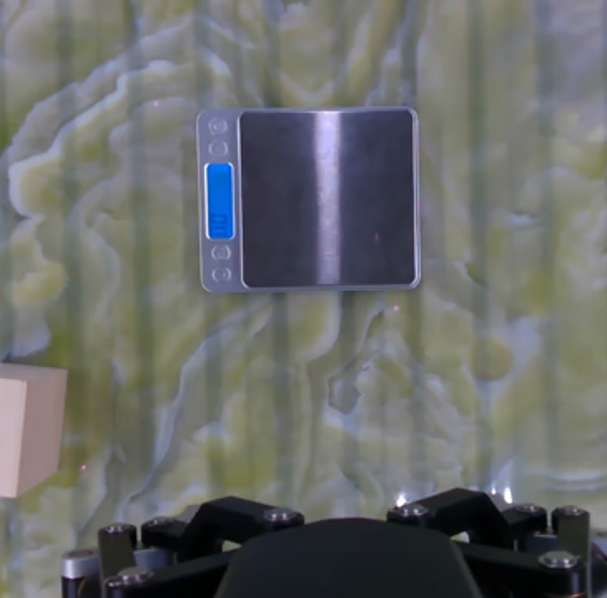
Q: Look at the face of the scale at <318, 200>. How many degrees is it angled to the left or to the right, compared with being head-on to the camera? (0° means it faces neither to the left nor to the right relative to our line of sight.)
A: Left by 3°.
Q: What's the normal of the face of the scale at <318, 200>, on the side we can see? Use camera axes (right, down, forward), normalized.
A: [-0.07, 0.01, -1.00]
